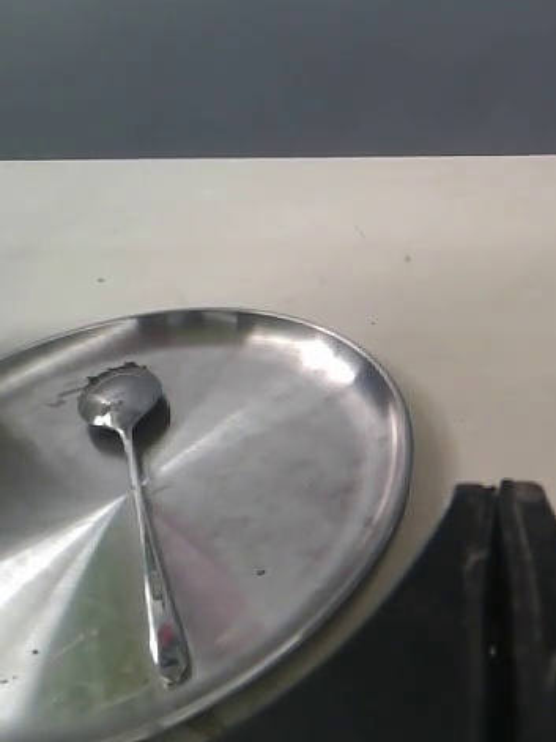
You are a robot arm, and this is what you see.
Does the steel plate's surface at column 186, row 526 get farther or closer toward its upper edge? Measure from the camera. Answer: farther
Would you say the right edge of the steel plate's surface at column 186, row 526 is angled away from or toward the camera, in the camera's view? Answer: toward the camera
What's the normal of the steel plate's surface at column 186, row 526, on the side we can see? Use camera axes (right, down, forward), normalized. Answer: (-0.20, -0.76, -0.62)
